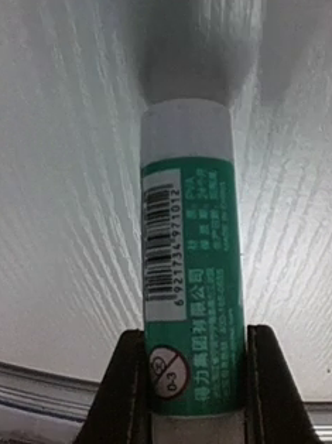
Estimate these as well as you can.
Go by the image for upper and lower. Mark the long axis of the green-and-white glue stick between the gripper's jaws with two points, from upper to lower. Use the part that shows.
[181, 99] and [200, 417]
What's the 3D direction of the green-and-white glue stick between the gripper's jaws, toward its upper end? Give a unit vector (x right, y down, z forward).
(-0.04, -0.99, 0.16)
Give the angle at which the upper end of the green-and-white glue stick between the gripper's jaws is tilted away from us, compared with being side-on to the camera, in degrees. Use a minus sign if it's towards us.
5
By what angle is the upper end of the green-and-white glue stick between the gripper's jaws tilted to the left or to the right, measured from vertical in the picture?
3° to the left
